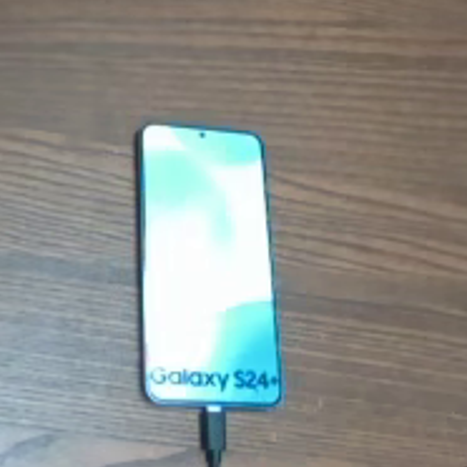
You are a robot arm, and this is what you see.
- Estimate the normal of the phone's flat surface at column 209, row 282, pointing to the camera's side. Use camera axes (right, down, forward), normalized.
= (0.37, -0.31, -0.87)
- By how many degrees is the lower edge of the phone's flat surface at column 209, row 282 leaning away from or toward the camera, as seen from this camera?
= 16° toward
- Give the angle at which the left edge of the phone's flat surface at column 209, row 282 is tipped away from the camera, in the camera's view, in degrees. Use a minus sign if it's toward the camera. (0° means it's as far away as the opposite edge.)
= -21
